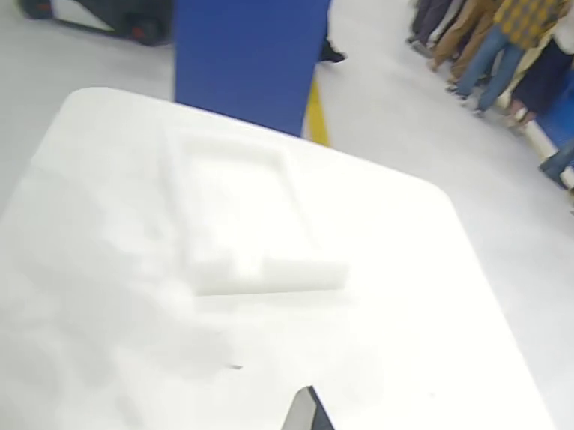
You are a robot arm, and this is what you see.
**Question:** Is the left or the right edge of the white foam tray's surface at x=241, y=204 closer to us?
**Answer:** the left edge

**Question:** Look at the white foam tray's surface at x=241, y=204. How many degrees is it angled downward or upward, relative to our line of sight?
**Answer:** upward by 56 degrees

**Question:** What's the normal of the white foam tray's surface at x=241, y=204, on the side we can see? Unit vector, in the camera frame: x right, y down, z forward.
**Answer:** x=0.30, y=-0.80, z=-0.53

